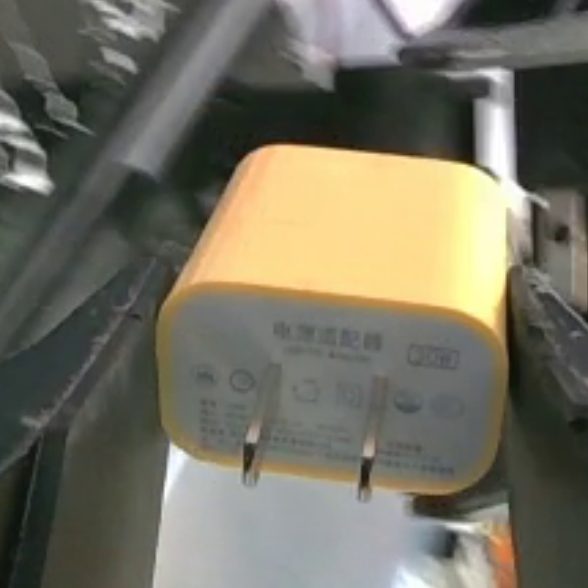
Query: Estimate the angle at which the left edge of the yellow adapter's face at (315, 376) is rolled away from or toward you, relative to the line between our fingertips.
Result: 6 degrees away from me.
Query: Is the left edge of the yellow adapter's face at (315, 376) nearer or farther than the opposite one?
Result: Farther.
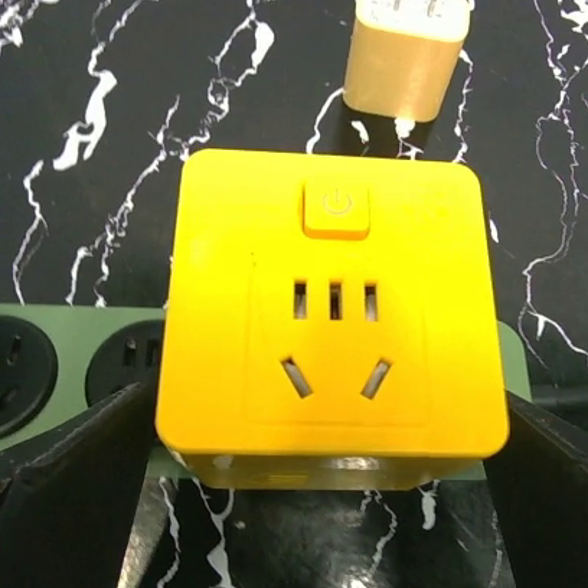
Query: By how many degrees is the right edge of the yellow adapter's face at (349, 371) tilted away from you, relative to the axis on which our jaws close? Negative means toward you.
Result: 4
